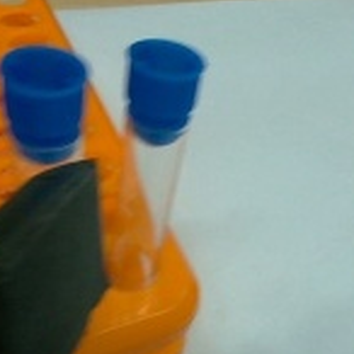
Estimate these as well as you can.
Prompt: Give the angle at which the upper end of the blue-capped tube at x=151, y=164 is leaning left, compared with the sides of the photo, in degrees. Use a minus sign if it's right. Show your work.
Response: Ends: upper x=171, y=41; lower x=130, y=288
Result: -9

